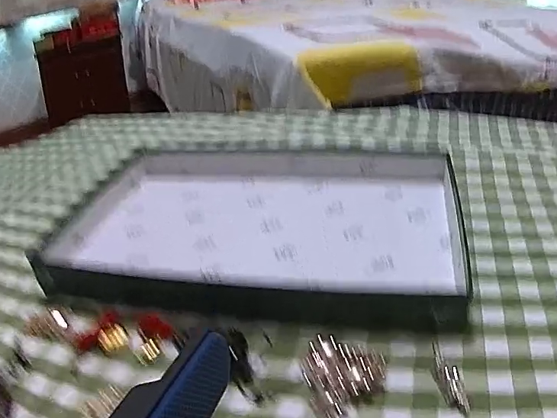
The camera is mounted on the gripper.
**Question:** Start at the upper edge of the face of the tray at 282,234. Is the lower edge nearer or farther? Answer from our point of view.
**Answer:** Nearer

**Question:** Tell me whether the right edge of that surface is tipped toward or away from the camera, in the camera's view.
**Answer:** Toward

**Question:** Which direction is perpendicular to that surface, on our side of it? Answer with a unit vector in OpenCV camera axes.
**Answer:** (-0.11, -0.86, -0.50)

